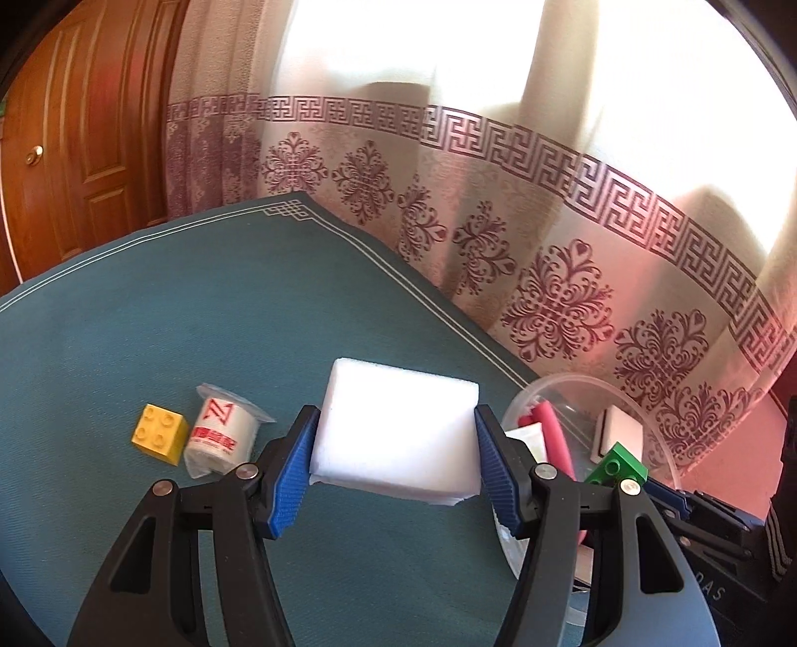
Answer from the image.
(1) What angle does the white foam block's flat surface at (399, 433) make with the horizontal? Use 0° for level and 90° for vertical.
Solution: 17 deg.
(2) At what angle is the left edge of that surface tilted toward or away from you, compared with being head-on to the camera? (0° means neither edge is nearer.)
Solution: Toward by 11 deg.
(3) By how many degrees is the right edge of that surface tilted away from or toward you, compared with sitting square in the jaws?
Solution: Away by 9 deg.
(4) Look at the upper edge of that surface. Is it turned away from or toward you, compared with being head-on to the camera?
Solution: Away.
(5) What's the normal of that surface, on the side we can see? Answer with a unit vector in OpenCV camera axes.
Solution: (0.19, -0.52, -0.83)
